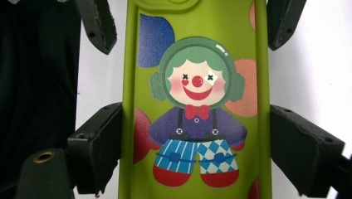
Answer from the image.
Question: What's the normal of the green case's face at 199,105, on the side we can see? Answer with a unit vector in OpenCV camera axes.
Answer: (0.01, -0.12, -0.99)

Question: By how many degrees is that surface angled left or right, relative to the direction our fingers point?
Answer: 0 degrees

